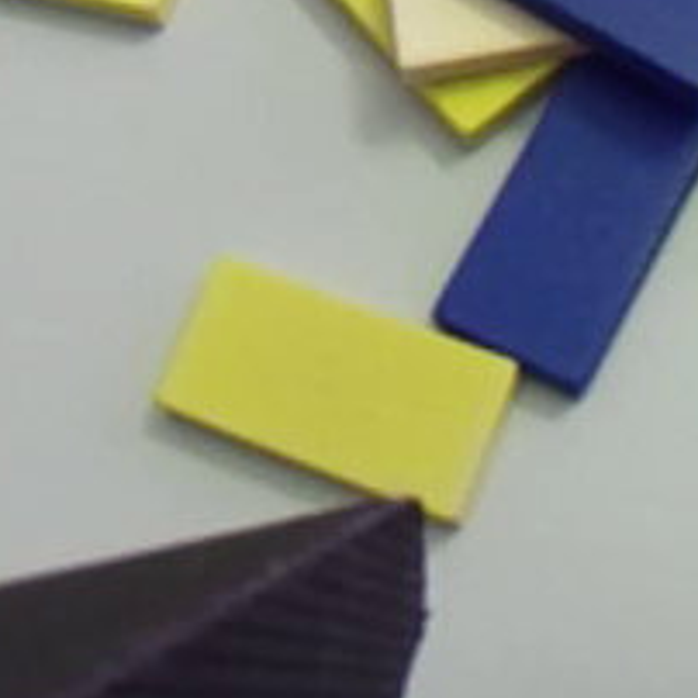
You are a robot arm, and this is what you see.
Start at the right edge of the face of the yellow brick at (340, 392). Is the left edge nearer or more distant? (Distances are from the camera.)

More distant

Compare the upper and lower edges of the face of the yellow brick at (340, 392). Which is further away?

Upper

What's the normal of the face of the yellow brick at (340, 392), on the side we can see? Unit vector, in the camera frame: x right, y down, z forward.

[-0.21, -0.27, -0.94]

